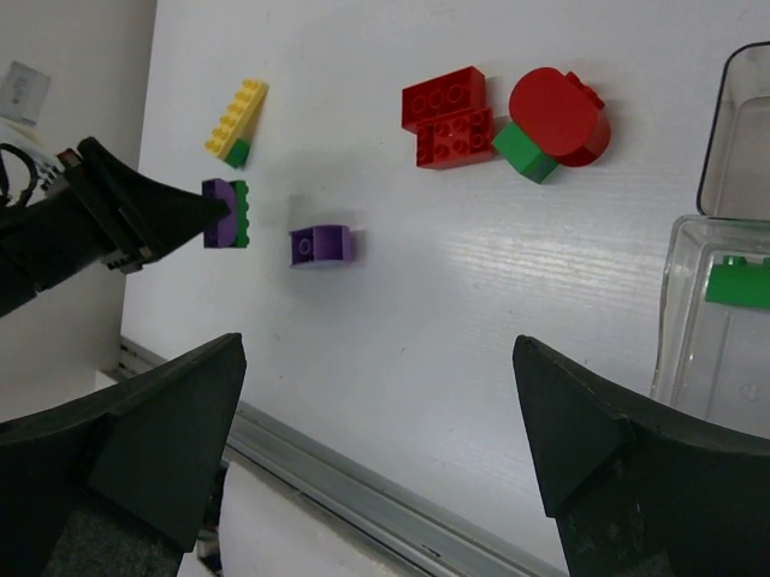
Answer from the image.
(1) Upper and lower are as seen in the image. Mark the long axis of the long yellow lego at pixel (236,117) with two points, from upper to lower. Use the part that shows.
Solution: (259,79) and (213,154)
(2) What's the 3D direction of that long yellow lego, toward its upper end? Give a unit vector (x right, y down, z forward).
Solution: (0.52, -0.85, -0.02)
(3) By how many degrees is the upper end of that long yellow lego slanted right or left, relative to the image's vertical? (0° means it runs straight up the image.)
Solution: 32° right
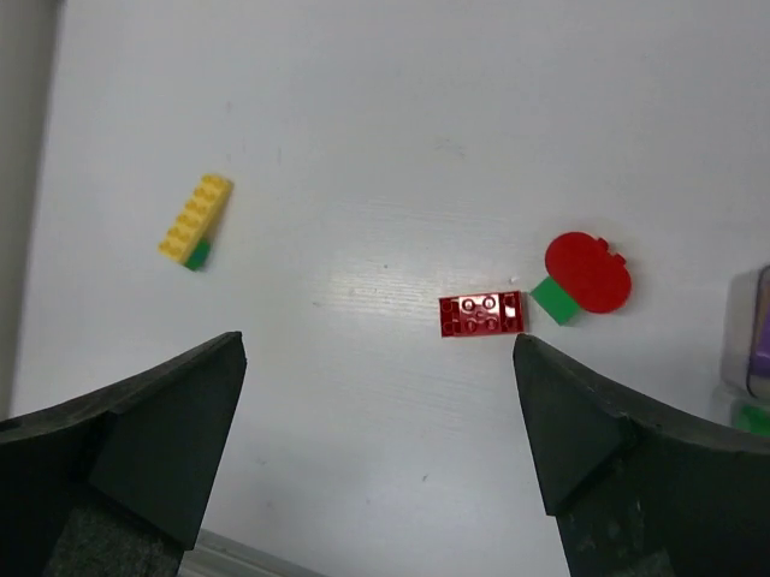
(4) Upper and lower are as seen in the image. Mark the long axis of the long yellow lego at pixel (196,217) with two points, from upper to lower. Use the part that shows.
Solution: (222,176) and (170,258)
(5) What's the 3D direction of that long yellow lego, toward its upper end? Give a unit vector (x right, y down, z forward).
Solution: (0.47, -0.87, 0.15)
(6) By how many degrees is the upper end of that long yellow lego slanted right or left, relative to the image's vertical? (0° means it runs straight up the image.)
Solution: 32° right
